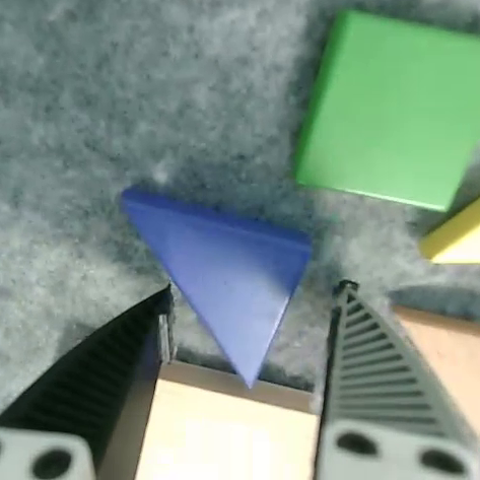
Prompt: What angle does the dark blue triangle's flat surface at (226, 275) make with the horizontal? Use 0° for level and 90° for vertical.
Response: 7 degrees

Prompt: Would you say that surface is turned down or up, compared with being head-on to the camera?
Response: Down

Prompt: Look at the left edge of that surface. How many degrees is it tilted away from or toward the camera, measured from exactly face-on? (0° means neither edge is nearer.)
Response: Away by 6 degrees

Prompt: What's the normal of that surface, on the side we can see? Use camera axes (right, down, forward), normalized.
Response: (-0.07, 0.42, -0.90)

